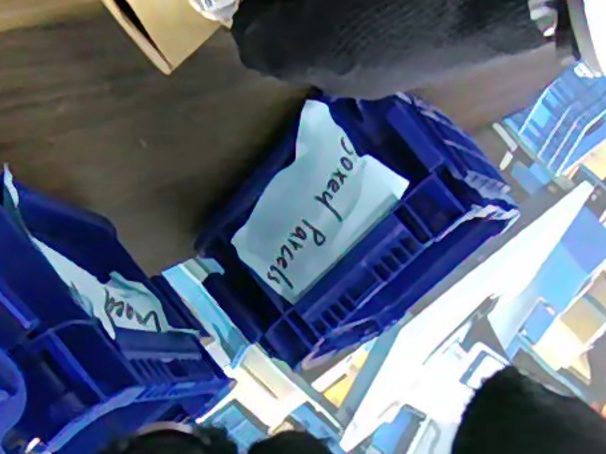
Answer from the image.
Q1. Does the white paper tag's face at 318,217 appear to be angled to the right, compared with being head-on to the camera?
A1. no

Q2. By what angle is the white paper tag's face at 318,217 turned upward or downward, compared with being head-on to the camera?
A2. 10 degrees down

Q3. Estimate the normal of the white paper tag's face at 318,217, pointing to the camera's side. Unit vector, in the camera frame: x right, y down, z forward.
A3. (-0.35, 0.17, -0.92)

